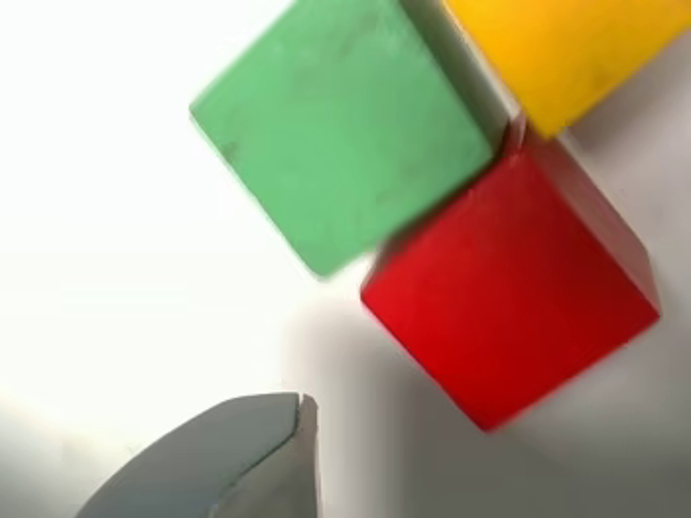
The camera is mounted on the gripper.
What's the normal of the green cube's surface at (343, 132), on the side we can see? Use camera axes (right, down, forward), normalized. x=-0.21, y=0.31, z=-0.93
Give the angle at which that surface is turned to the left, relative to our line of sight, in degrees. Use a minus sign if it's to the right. 12
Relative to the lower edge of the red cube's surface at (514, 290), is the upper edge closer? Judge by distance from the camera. yes
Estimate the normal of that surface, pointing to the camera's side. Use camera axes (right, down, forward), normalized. x=-0.21, y=0.29, z=-0.93
